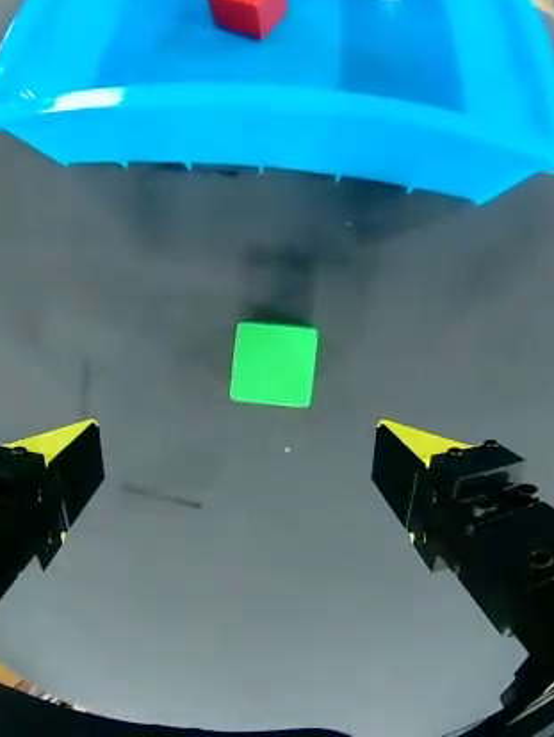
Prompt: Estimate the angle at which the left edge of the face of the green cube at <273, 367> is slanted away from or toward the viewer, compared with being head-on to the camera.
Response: Away by 2 deg.

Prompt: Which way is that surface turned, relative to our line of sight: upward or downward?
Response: Down.

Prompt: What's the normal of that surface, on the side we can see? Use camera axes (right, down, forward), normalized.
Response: (-0.03, 0.15, -0.99)

